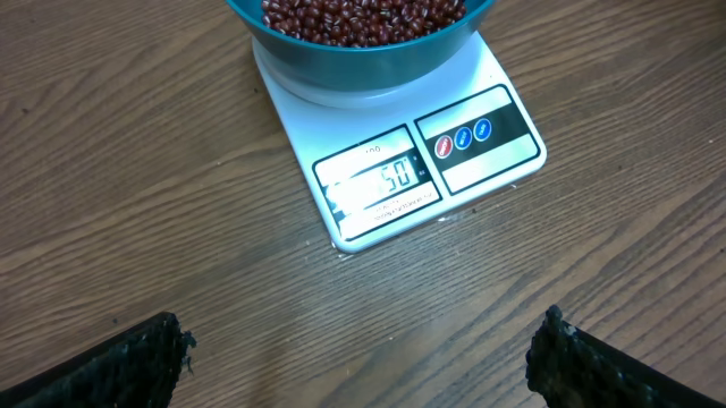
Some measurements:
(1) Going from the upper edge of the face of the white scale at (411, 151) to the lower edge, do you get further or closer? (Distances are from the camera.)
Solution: Closer
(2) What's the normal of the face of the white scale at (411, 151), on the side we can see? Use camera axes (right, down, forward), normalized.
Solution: [0.00, -0.19, -0.98]
